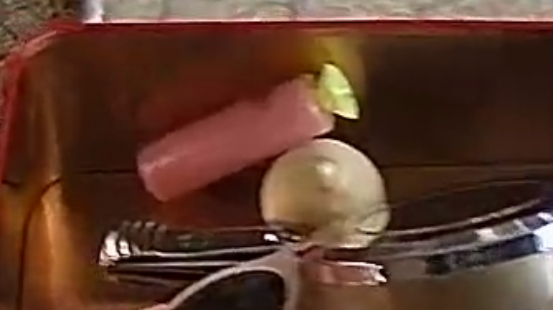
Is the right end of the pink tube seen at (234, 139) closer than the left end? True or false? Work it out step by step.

Ends: right (327, 98); left (142, 180)
Axis, left to right (right, down, forward): (0.88, -0.38, -0.27)
Result: True

